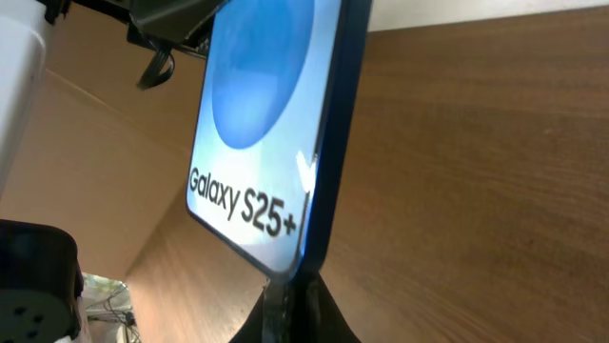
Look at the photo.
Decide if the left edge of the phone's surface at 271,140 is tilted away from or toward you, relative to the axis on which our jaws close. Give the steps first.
Normal (right, down, forward): [-0.76, -0.12, -0.64]
Line between the fingertips: [1.00, 0.01, 0.00]
Result: away from me

